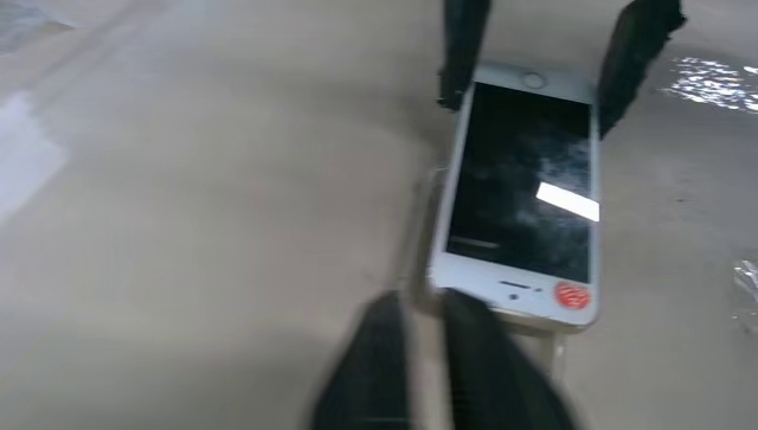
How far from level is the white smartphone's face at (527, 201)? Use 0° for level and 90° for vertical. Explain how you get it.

Normal (right, down, forward): [0.00, -0.56, -0.83]
Up: [0.03, -0.67, -0.74]
Result: 8°

